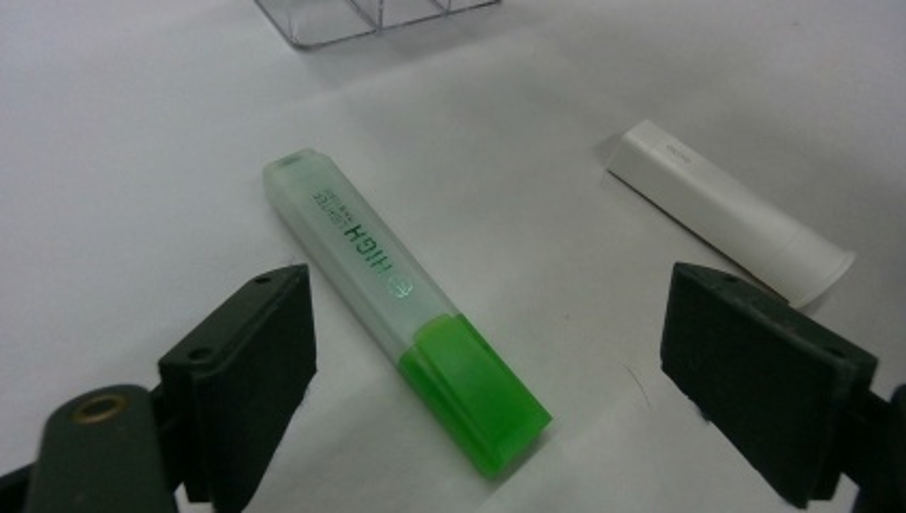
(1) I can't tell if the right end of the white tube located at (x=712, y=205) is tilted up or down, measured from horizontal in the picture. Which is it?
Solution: Down
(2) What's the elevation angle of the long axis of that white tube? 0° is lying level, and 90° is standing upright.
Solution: 2°
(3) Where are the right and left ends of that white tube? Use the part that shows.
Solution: (x=832, y=291) and (x=610, y=132)
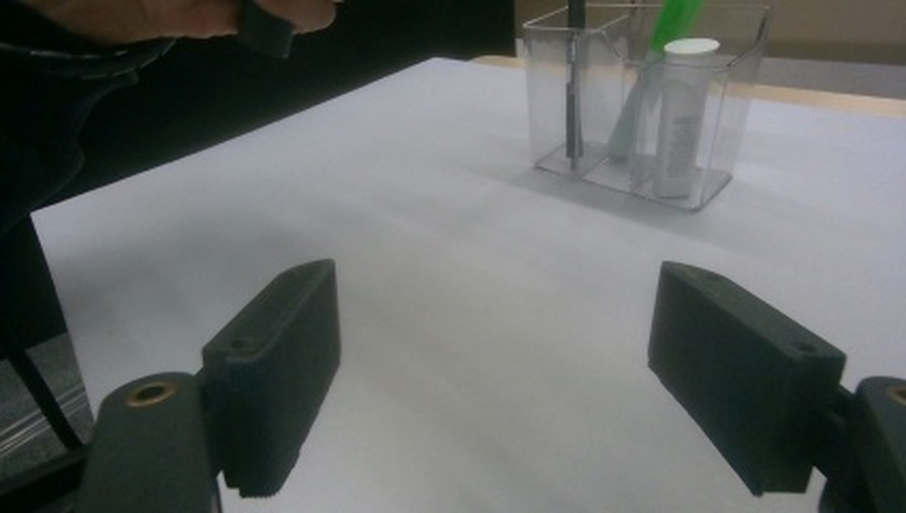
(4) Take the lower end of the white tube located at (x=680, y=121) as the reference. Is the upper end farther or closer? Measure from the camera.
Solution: Closer
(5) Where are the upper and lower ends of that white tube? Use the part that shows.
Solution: (x=691, y=39) and (x=671, y=196)
